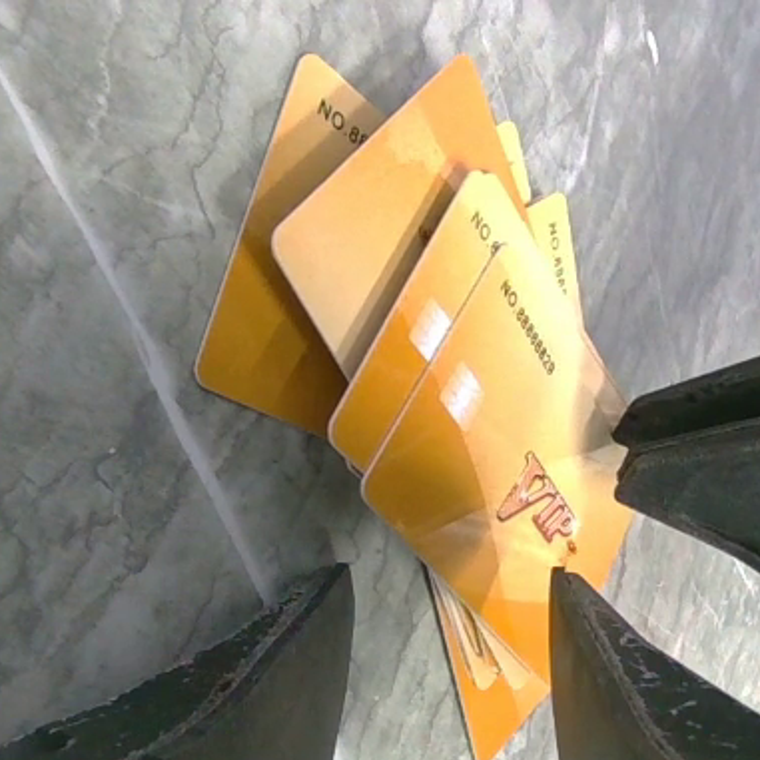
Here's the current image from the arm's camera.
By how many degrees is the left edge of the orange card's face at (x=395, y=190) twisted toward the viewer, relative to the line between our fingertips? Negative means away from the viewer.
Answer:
48
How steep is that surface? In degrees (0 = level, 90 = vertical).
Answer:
5°
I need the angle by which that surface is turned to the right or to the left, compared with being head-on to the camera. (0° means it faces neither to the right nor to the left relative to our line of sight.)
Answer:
right by 43°
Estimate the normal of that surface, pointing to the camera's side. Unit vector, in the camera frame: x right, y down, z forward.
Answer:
[0.66, 0.04, -0.75]
